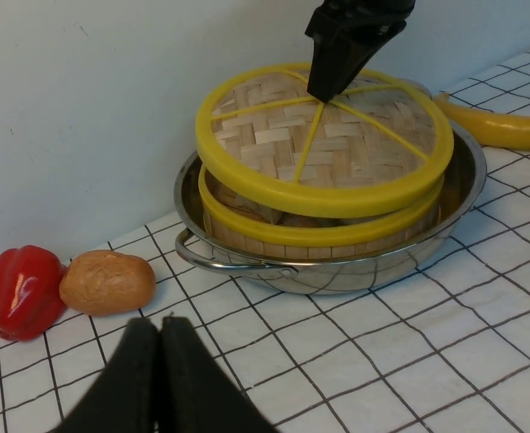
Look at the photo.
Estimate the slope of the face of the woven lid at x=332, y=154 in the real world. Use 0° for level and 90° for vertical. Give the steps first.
Normal (right, down, forward): (0.06, -0.69, -0.72)
Up: (-0.13, -0.79, -0.60)
Result: 14 degrees
